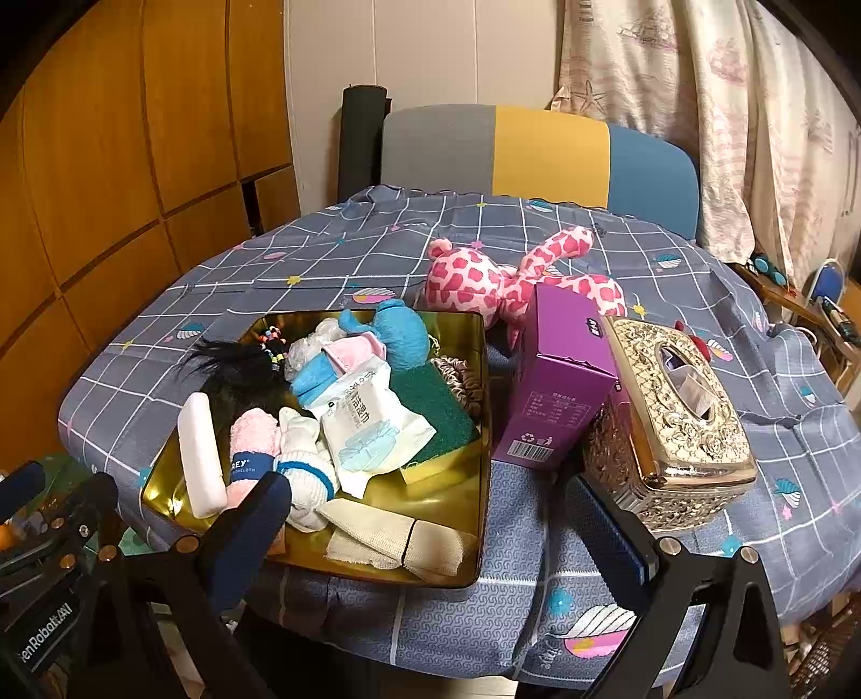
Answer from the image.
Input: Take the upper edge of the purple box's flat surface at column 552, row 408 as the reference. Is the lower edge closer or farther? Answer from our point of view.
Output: farther
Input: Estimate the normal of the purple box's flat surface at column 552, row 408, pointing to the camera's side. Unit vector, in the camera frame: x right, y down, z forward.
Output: [-0.26, 0.59, -0.77]
